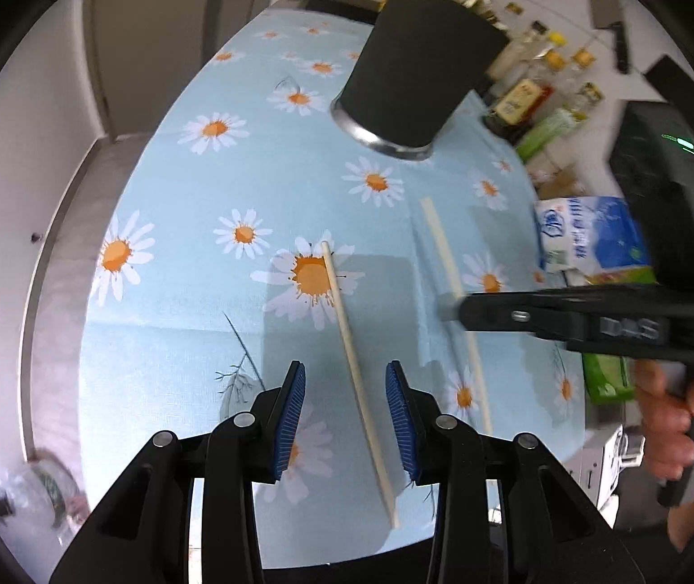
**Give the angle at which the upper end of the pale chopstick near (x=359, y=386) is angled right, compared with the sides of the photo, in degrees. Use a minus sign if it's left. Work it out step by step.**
Ends: upper (x=323, y=241); lower (x=396, y=528)
Result: -14

